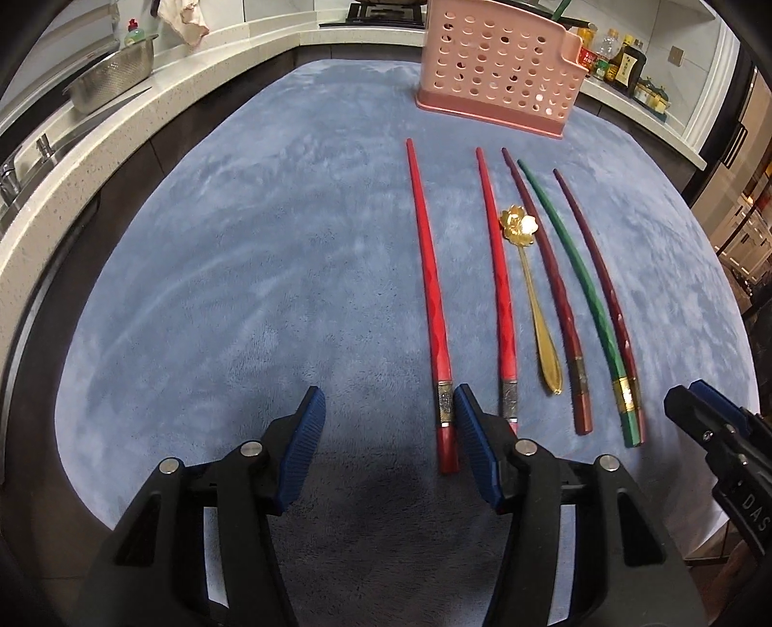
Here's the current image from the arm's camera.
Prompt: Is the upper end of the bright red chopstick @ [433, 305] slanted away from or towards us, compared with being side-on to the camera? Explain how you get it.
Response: Ends: upper [408, 138]; lower [448, 474]
Axis, lower to upper (right, down, forward): [-0.02, -0.88, 0.48]
Result: Away from us.

